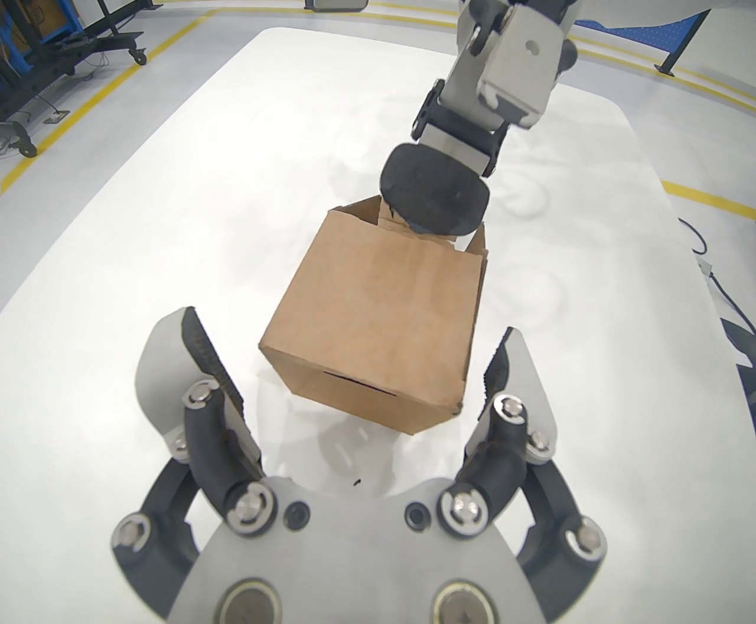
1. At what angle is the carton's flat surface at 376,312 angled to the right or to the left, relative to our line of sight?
right by 7 degrees
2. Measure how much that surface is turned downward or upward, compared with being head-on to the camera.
up by 27 degrees
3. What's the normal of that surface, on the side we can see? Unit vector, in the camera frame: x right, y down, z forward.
(0.12, -0.45, -0.89)
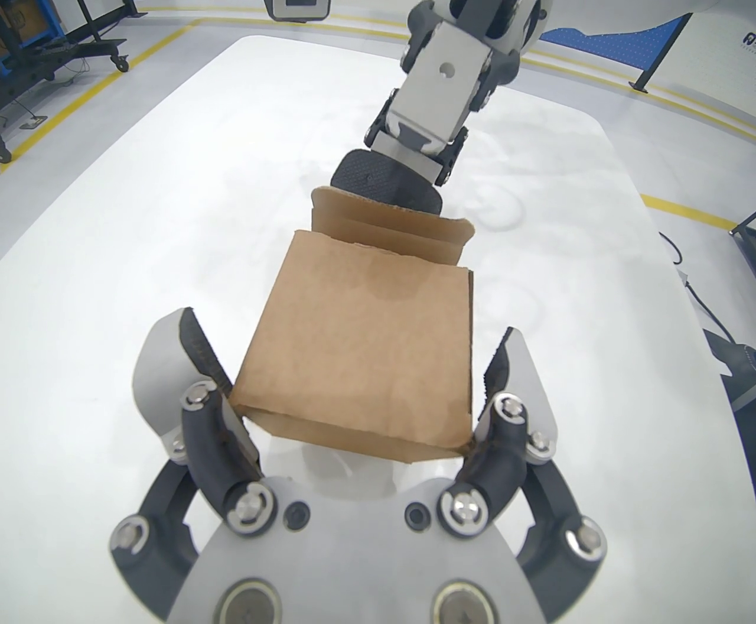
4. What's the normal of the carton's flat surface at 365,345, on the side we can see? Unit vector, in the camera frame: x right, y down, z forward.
(0.19, -0.54, -0.82)
